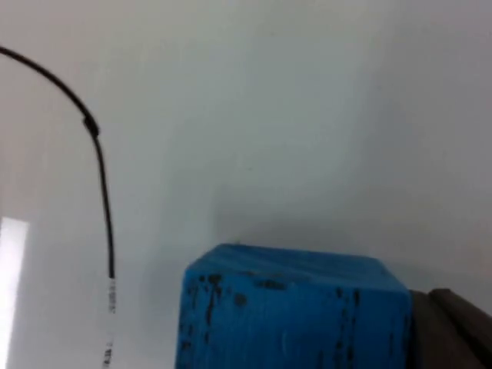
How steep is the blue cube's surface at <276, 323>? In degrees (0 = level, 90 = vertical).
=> 4°.
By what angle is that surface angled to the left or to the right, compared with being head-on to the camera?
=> To the left by 5°.
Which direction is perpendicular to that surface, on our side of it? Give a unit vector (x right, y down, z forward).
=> x=-0.14, y=-0.10, z=-0.98
